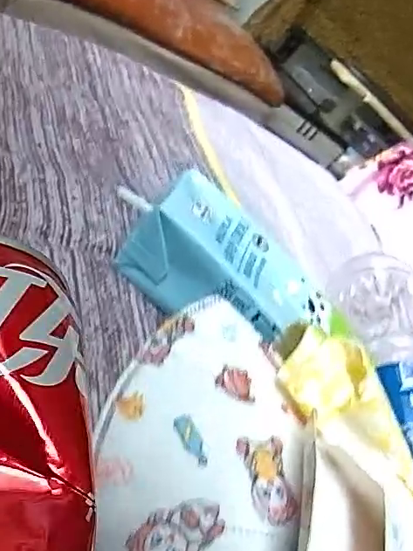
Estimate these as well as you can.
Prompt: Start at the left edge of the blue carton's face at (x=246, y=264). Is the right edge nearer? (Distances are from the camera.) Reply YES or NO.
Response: NO

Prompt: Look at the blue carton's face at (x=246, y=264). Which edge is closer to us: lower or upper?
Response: Lower.

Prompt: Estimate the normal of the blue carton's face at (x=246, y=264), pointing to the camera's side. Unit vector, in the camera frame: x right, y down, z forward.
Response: (0.63, -0.56, -0.54)

